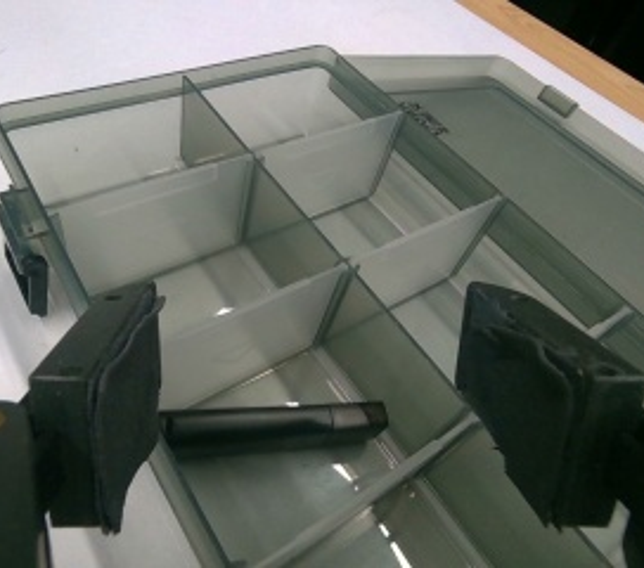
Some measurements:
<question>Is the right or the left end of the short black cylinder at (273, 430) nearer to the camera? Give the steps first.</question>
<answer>Ends: left (160, 438); right (386, 421)
Axis, right to left (right, down, forward): [-0.94, 0.00, -0.35]
Result: left</answer>
